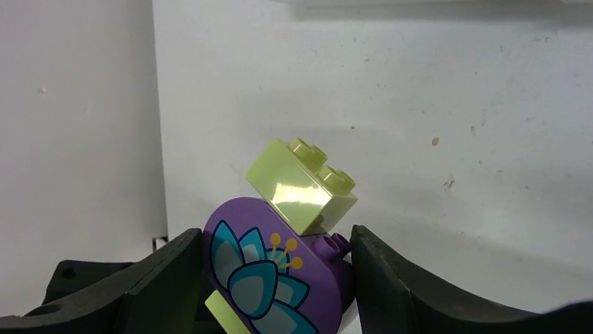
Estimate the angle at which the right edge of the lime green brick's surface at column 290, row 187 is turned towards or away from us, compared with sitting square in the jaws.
Towards us by 22 degrees

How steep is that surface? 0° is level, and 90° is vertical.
35 degrees

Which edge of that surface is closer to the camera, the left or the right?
The right edge

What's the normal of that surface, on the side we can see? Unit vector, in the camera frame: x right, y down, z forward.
(-0.36, -0.19, -0.91)

